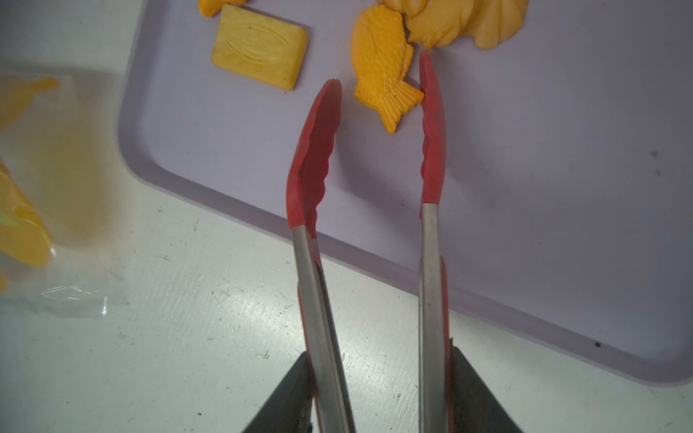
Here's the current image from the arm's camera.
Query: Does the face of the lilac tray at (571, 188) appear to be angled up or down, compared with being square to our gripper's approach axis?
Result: Up
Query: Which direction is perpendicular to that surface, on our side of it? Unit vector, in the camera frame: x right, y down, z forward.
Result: [-0.17, 0.03, -0.98]
